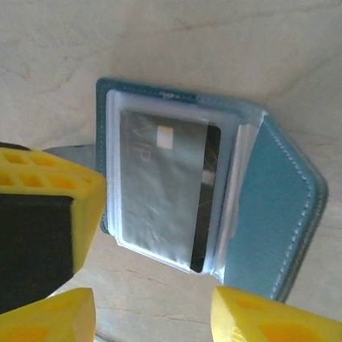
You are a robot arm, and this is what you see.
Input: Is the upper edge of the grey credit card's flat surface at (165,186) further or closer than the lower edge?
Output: closer
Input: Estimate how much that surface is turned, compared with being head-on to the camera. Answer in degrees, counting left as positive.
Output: 30
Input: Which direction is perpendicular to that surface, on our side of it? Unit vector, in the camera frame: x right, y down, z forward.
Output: (-0.45, 0.35, -0.82)
